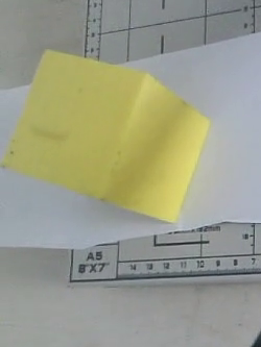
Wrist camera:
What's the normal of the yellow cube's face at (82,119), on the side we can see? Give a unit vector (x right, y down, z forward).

[-0.57, -0.24, -0.79]

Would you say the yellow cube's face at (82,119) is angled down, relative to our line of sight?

no

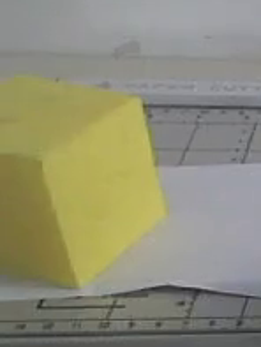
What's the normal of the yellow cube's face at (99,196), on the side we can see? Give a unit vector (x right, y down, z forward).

[0.80, 0.13, -0.58]

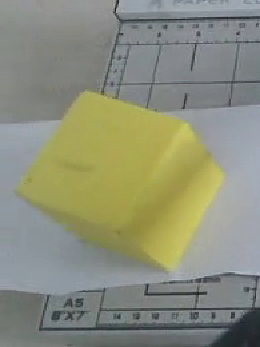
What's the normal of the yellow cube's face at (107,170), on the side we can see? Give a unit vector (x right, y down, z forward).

[-0.41, -0.44, -0.80]

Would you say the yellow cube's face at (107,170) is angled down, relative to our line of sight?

no

